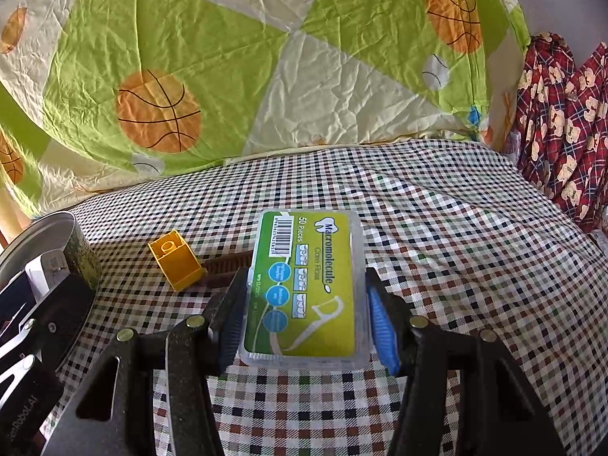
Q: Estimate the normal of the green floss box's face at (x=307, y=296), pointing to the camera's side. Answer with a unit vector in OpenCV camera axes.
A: (-0.04, -0.56, -0.82)
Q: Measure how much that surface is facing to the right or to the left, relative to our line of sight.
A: To the left by 2 deg
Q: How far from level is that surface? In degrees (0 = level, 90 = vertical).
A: 17 deg
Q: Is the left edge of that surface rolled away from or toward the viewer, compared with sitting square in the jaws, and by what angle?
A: Away from the viewer by 2 deg
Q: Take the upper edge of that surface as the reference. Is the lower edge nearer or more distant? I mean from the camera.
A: Nearer
